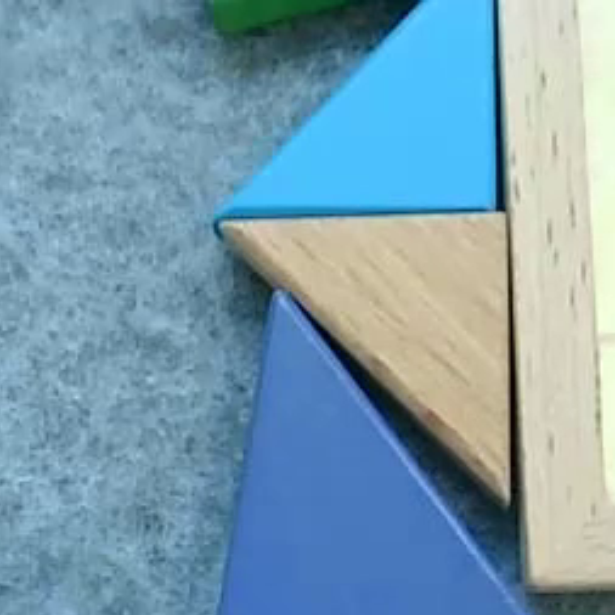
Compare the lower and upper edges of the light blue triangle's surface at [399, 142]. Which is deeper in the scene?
the upper edge
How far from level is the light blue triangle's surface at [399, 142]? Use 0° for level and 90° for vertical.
1°
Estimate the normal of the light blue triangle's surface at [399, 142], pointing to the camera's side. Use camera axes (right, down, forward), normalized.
[-0.11, -0.33, -0.94]
